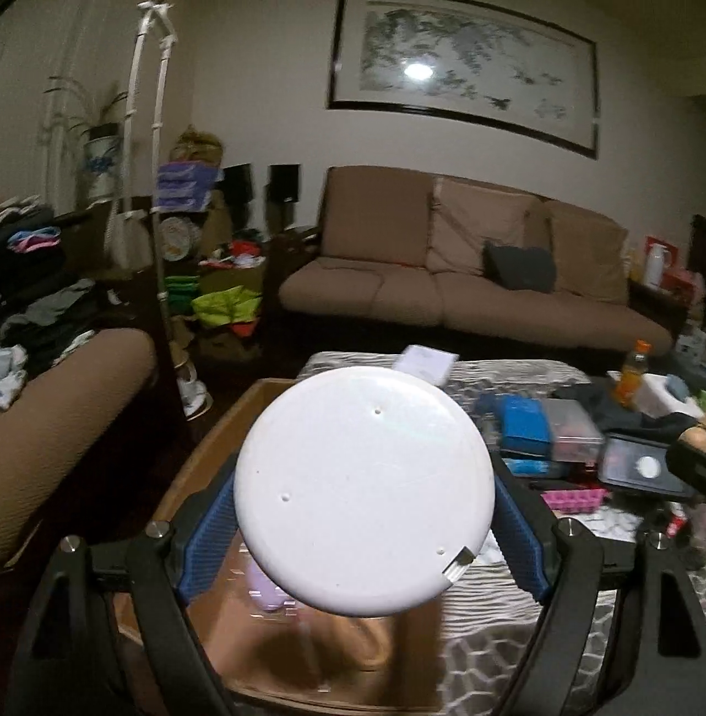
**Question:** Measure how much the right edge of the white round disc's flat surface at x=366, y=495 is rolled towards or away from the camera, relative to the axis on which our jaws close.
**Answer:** Towards the camera by 1°

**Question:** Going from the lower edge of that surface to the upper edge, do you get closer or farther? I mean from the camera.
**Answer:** Farther

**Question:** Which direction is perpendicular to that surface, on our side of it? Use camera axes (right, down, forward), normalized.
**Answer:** x=-0.02, y=-0.56, z=-0.83

